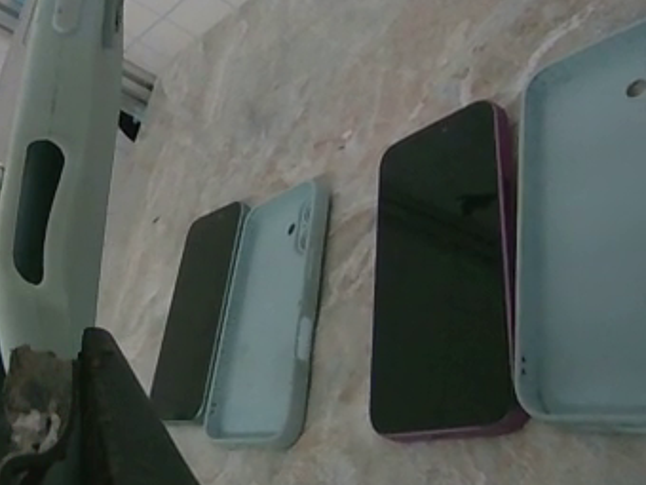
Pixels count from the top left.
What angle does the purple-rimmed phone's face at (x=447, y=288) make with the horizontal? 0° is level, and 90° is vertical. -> 2°
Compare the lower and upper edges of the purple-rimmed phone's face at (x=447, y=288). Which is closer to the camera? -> Lower
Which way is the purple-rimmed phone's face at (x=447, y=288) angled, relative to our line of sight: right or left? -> Left
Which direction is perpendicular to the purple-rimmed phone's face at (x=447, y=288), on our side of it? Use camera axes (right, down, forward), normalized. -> [-0.75, -0.36, -0.56]
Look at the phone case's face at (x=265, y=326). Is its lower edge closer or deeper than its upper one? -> Closer
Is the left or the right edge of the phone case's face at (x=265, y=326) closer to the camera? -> Right
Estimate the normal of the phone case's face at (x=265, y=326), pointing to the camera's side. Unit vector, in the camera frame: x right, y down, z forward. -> [-0.75, -0.39, -0.54]
